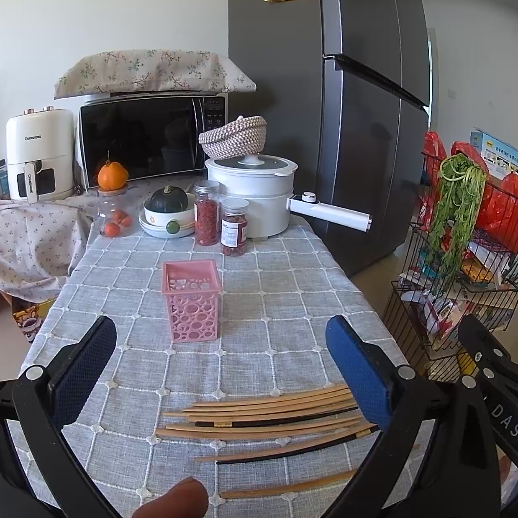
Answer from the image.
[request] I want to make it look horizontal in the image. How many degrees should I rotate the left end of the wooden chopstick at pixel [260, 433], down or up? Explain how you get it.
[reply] Ends: left [155, 428]; right [363, 418]
Result: turn it 3 degrees up
